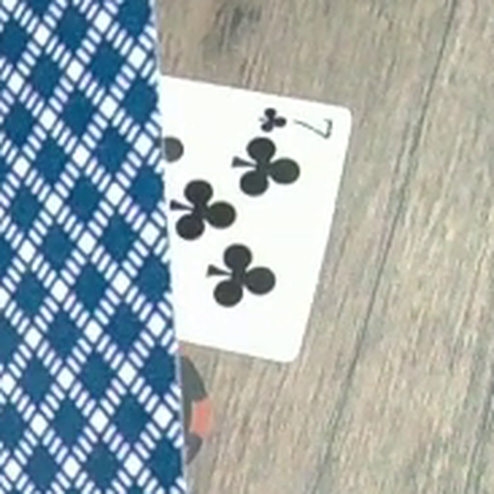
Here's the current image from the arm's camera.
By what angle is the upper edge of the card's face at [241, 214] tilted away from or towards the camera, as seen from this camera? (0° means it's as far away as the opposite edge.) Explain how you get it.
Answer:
Normal (right, down, forward): x=0.26, y=-0.22, z=-0.94
Result: Away by 15°
